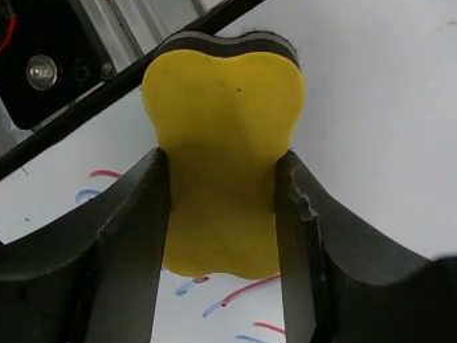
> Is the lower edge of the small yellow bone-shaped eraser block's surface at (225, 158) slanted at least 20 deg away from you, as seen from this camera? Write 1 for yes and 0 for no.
1
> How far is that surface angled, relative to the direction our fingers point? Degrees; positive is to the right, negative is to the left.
0
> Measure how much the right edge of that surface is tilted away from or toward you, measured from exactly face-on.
toward by 3 deg
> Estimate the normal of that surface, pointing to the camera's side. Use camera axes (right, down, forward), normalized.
(-0.03, 0.56, -0.83)
